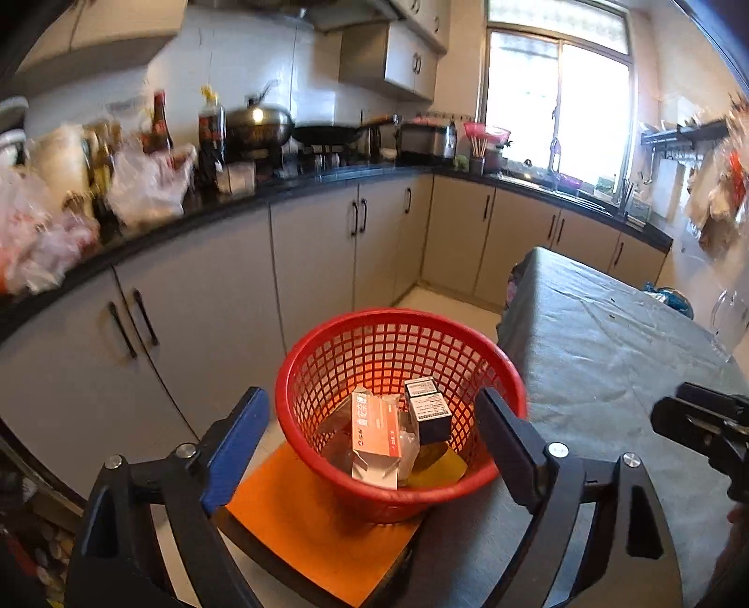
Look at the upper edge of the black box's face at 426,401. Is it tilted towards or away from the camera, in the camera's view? Away
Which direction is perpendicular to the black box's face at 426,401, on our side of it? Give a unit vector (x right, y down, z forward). x=-0.12, y=-0.95, z=-0.31
